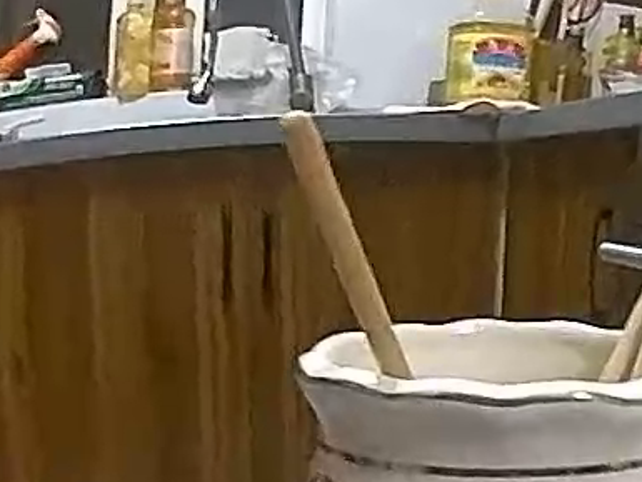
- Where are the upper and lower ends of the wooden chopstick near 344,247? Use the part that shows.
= 290,112 and 400,383
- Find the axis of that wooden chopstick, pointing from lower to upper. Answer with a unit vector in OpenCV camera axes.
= [-0.38, -0.88, -0.30]
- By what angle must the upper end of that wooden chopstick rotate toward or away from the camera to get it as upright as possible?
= Turn it away from the camera by 16 degrees.
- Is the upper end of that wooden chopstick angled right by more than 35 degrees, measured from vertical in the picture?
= No.
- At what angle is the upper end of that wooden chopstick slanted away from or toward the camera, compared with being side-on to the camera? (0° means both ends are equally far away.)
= Toward by 19 degrees.
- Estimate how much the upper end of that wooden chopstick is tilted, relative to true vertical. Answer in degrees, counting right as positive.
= -22
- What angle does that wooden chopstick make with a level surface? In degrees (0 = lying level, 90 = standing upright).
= 64 degrees.
